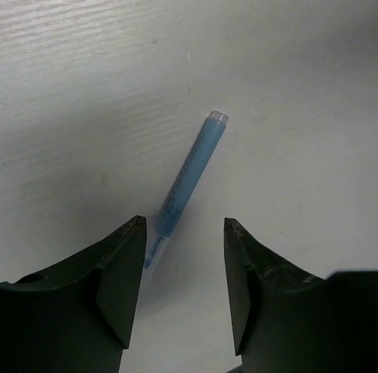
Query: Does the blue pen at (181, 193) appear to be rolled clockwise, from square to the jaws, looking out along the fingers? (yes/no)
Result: Yes
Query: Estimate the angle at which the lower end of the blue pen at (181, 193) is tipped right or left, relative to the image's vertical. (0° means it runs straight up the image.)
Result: Left by 26°
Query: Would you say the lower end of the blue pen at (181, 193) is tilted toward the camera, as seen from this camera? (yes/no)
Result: No
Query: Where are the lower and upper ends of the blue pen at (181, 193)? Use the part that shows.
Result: (141, 274) and (220, 112)
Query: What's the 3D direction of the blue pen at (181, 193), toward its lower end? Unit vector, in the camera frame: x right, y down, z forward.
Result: (-0.43, 0.88, 0.21)
